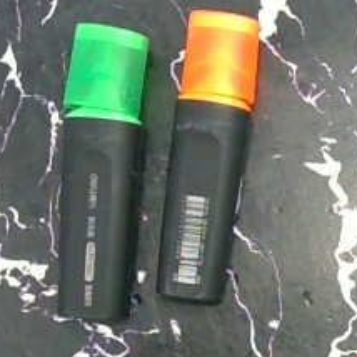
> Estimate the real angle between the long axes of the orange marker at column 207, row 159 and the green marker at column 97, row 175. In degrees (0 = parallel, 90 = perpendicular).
7°.
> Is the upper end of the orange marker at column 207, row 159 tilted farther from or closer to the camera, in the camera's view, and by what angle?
7° farther.
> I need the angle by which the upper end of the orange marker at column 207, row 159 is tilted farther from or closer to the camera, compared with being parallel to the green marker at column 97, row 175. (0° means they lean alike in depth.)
0°.
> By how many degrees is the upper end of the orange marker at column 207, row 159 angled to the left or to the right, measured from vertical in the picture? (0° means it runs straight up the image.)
9° right.
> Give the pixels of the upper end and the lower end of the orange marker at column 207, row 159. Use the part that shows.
column 230, row 13 and column 186, row 300
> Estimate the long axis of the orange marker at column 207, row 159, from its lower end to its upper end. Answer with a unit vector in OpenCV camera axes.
(0.17, -0.98, 0.09)
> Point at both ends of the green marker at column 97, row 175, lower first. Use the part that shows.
column 94, row 319 and column 101, row 24
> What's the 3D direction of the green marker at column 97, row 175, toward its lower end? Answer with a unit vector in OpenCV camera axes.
(-0.05, 0.99, -0.09)
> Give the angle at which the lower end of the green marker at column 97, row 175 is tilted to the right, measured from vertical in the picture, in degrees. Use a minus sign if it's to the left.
-1
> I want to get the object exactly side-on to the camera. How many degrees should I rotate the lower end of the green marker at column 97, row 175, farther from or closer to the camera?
Turn it 5° farther from the camera.
